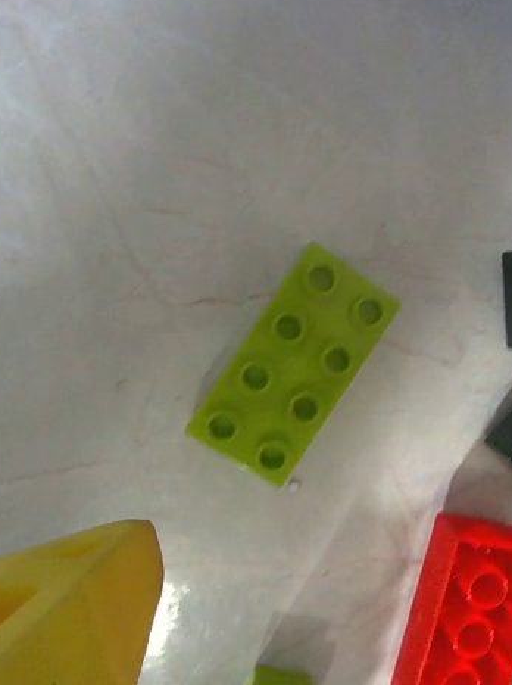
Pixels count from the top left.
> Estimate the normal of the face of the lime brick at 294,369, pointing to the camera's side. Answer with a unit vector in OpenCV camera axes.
[0.00, 0.06, -1.00]
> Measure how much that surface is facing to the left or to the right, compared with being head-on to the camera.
4 degrees right
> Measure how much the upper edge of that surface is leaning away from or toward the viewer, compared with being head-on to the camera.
6 degrees toward
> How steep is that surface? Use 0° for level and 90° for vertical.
2 degrees
